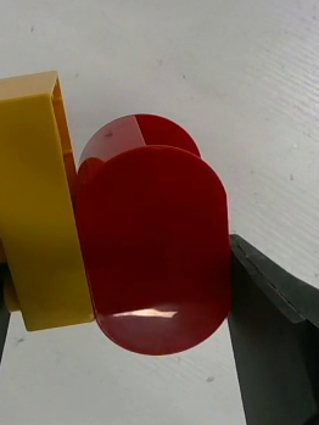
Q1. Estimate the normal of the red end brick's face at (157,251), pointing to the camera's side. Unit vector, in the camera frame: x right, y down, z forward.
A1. (0.12, 0.38, -0.92)

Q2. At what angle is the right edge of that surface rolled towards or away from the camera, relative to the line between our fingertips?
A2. Away from the camera by 4°.

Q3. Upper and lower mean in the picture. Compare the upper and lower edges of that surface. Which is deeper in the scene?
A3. The lower edge.

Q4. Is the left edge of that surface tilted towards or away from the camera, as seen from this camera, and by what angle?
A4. Towards the camera by 7°.

